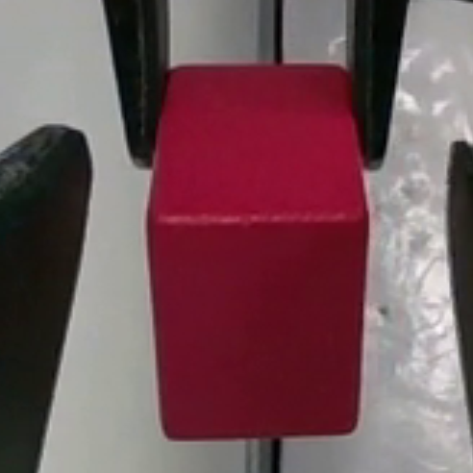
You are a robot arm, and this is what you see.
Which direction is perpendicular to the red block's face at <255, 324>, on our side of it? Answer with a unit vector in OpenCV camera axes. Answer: [0.03, 0.62, -0.78]
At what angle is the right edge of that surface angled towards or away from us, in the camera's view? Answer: 3 degrees away
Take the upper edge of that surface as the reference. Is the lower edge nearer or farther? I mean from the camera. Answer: Farther
